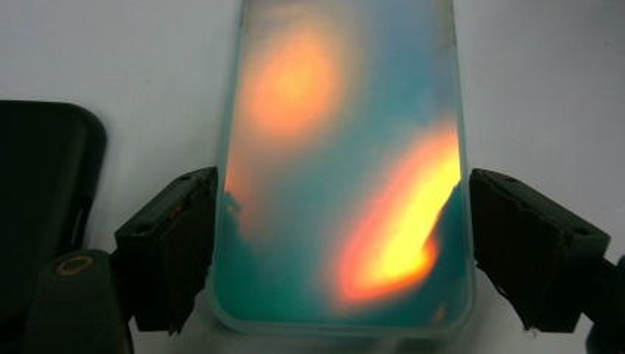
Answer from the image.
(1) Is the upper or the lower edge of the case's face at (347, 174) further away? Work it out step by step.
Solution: Normal (right, down, forward): (-0.01, -0.23, -0.97)
Result: The upper edge.
